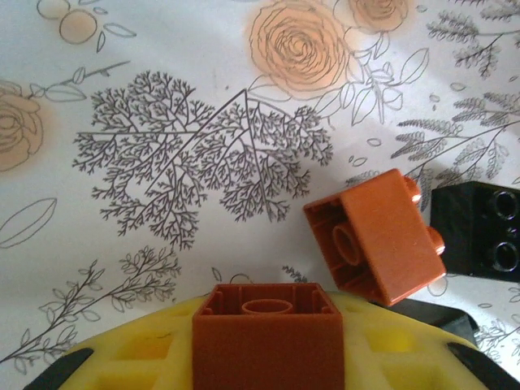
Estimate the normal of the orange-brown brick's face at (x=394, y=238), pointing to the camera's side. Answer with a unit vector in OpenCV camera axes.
x=0.15, y=-0.14, z=-0.98
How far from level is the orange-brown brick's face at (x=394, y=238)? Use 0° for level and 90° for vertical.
2 degrees
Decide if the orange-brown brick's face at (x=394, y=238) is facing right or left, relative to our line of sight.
right
